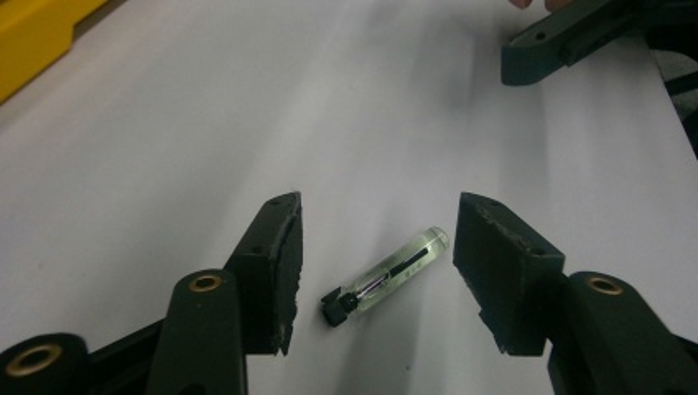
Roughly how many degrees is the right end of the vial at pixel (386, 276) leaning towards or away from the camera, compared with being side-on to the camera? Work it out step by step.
Ends: right (446, 235); left (325, 318)
Axis, left to right (right, down, forward): (0.80, -0.43, 0.42)
Result: 25 deg away

